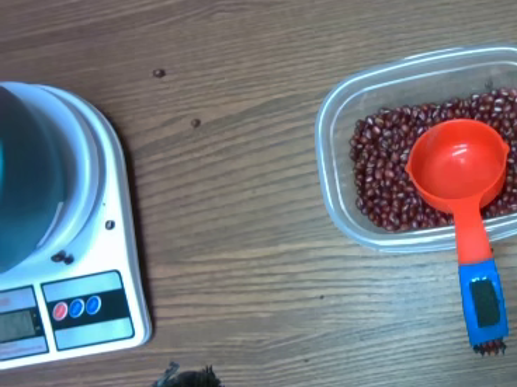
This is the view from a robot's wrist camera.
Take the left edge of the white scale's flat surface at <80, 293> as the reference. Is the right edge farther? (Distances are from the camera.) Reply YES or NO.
NO

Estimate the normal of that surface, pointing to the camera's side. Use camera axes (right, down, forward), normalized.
(-0.44, -0.01, -0.90)

